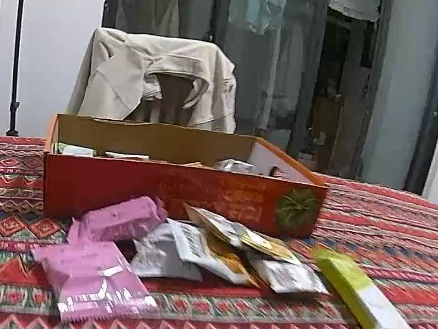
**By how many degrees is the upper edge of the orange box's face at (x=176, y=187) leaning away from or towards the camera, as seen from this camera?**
24° towards the camera

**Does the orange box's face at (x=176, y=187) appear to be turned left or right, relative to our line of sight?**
right

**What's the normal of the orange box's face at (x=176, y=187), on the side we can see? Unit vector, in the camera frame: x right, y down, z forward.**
[0.30, 0.35, -0.89]

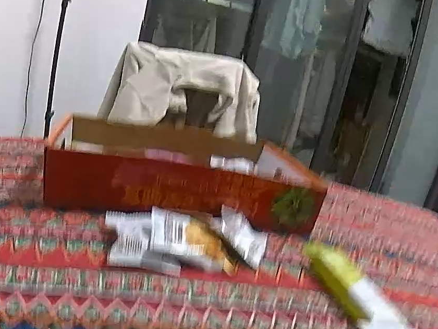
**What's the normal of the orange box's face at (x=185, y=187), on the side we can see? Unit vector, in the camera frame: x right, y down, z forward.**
[0.22, 0.31, -0.92]

